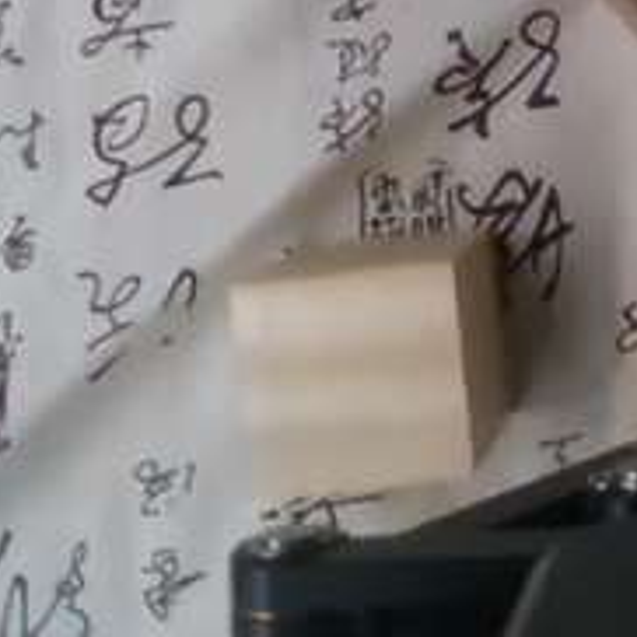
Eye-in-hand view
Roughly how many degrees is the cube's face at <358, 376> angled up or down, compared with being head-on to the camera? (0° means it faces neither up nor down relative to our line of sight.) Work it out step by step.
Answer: Normal (right, down, forward): [-0.37, 0.18, -0.91]
Result: Down by 13 degrees
